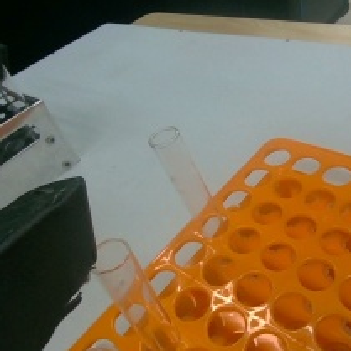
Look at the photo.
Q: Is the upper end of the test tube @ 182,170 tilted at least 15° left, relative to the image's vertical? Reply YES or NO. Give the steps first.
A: Ends: upper 159,130; lower 205,210
Result: YES
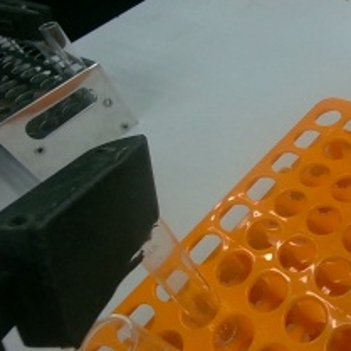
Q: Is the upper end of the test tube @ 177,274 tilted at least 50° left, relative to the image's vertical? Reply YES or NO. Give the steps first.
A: Ends: upper 146,228; lower 209,322
Result: NO
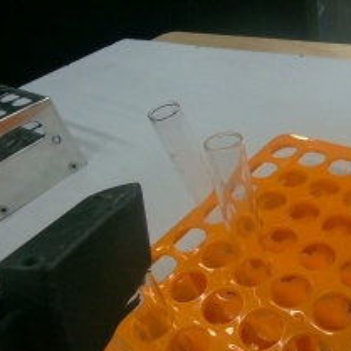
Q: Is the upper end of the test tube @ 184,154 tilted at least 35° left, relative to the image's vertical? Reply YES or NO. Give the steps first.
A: Ends: upper 160,105; lower 207,200
Result: NO
